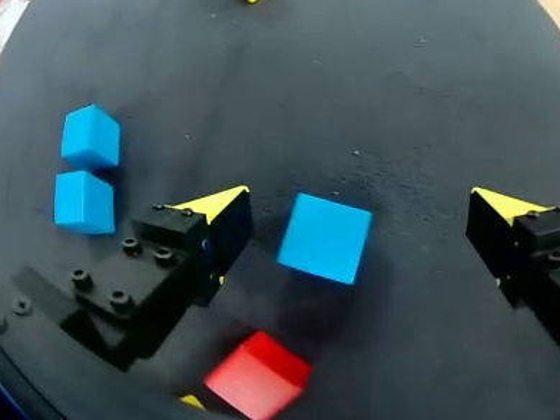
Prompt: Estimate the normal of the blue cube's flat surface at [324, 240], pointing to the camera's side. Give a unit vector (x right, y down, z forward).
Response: [-0.20, -0.16, -0.97]

